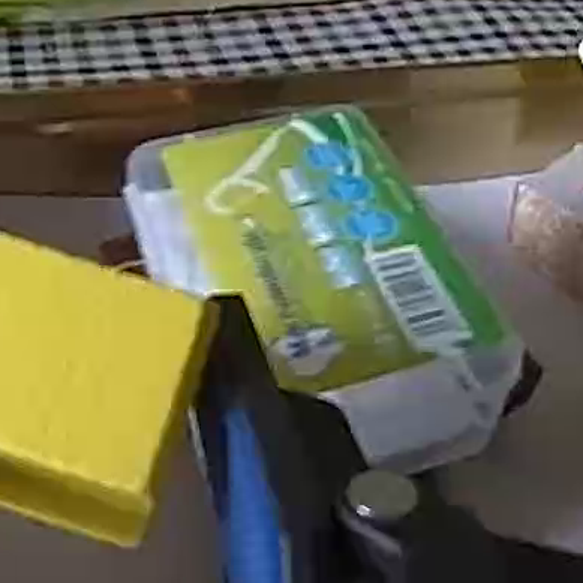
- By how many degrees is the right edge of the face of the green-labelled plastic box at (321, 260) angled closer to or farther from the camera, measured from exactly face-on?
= Farther from the camera by 4 degrees.
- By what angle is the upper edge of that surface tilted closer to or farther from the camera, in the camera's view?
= Farther from the camera by 48 degrees.
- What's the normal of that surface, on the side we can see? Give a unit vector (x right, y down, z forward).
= [0.03, -0.71, -0.70]
